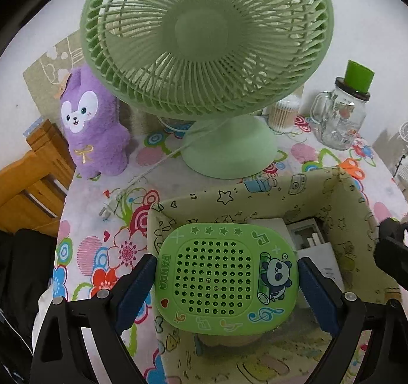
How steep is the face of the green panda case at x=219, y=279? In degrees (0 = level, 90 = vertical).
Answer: 2°
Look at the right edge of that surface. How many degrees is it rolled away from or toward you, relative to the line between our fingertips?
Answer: 2° toward
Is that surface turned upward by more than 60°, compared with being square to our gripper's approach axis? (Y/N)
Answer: N
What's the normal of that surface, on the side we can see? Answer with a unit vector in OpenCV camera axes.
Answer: (-0.11, -0.55, -0.83)
